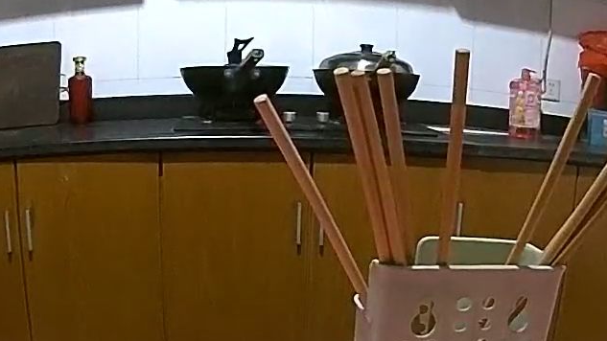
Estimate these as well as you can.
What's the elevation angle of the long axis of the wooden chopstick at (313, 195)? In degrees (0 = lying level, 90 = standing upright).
54 degrees
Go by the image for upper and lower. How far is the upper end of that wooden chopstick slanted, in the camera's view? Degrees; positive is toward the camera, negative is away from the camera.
33
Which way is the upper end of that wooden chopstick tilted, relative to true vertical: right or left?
left
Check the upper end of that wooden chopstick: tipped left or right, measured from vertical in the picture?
left
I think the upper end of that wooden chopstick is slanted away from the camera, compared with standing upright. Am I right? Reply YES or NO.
NO
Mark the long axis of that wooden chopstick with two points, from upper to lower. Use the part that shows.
(258, 97) and (366, 296)
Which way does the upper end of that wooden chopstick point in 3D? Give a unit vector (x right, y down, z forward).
(-0.41, -0.77, -0.49)
